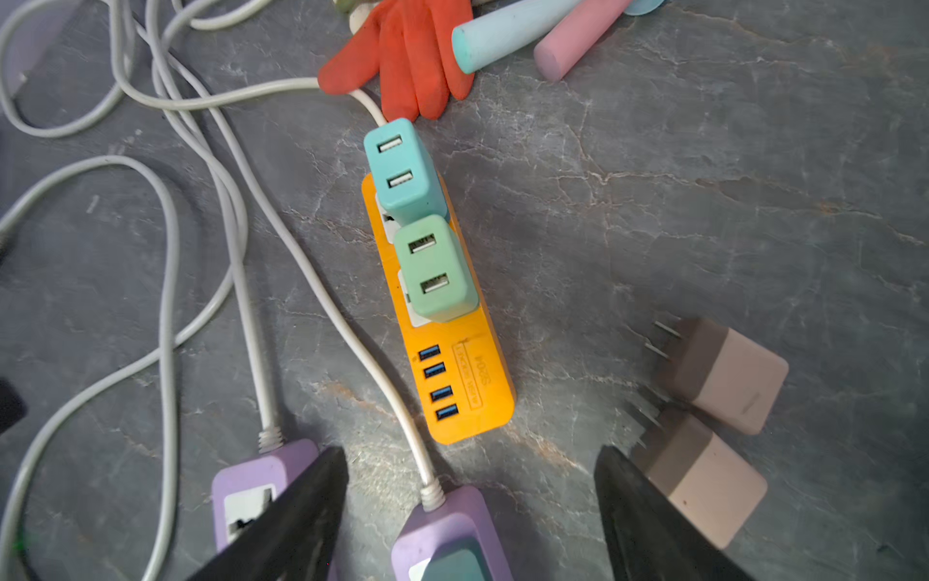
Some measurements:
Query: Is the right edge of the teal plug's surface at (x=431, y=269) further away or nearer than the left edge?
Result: Nearer.
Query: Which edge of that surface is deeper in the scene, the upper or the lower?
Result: Upper.
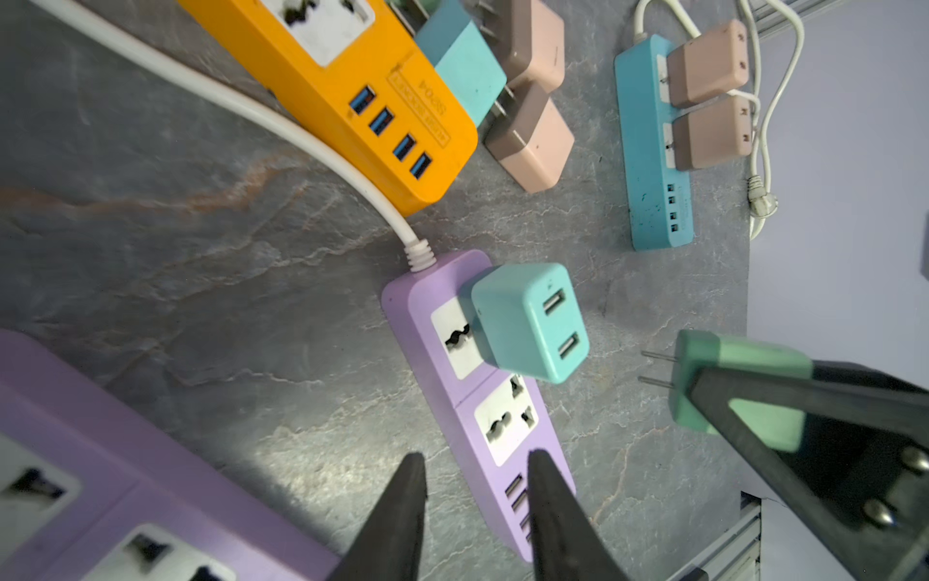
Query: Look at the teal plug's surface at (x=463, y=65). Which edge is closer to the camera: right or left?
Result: Left.
